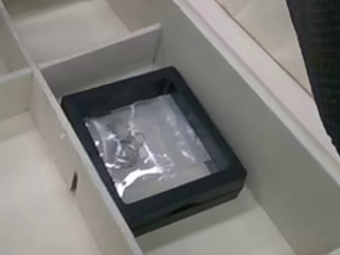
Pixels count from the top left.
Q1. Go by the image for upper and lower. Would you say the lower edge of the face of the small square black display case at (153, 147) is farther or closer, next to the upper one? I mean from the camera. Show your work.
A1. Normal (right, down, forward): (0.14, -0.50, -0.86)
Result: Closer

